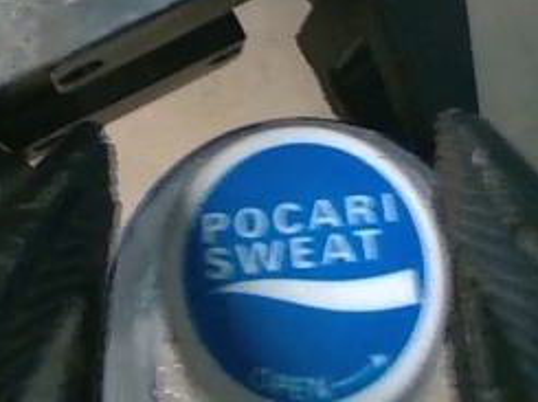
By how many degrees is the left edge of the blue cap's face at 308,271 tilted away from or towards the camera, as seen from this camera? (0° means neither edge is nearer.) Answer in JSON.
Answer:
{"direction": "none", "degrees": 0}
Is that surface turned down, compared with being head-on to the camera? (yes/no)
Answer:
no
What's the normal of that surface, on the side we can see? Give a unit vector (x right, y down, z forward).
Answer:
[-0.05, -0.34, -0.94]
